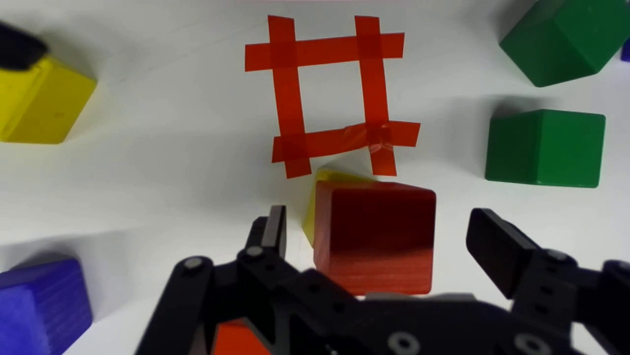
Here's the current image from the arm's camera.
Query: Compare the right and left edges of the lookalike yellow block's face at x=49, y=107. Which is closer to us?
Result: Left
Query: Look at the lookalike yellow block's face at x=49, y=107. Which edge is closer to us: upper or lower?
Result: Upper
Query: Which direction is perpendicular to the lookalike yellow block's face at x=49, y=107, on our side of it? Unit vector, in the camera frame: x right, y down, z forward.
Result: x=0.85, y=0.50, z=0.15
